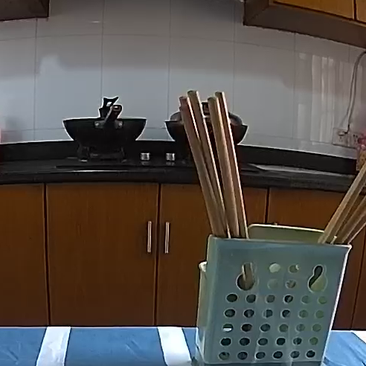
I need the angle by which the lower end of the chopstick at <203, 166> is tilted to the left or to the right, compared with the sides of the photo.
To the right by 16 degrees
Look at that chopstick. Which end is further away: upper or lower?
The lower end
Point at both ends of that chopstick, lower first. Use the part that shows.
<223, 237> and <181, 95>
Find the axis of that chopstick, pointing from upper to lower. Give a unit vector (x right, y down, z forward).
(0.26, 0.83, 0.49)
